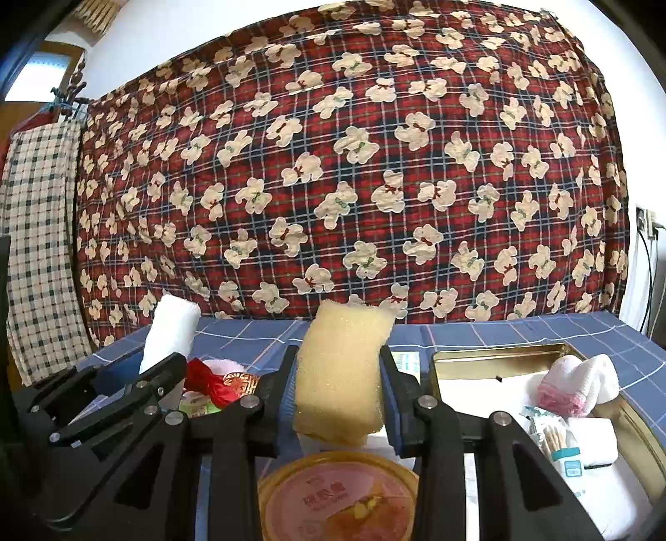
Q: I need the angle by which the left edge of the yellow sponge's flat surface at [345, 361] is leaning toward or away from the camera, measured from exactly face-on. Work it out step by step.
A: Normal (right, down, forward): x=0.00, y=-0.74, z=-0.67
Result: toward the camera by 3 degrees
